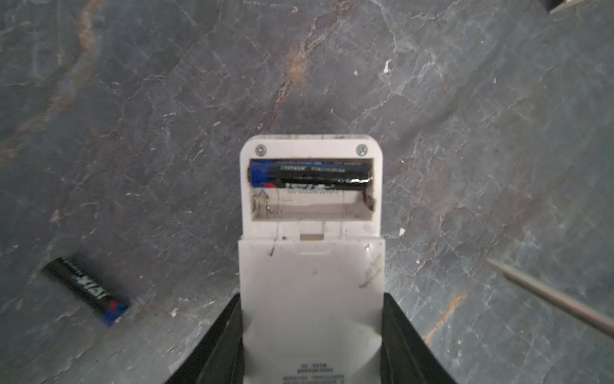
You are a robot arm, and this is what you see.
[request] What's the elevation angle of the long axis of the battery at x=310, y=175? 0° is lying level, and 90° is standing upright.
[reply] 4°.
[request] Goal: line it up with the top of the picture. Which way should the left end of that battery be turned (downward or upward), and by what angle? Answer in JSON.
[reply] {"turn": "down", "degrees": 2}
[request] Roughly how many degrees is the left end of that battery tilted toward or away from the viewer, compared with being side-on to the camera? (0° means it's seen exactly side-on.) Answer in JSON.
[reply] {"direction": "toward", "degrees": 1}
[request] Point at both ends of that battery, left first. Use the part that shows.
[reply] x=248, y=173 and x=372, y=178
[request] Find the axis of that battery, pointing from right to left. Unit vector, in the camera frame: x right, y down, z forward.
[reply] (-1.00, -0.04, -0.01)
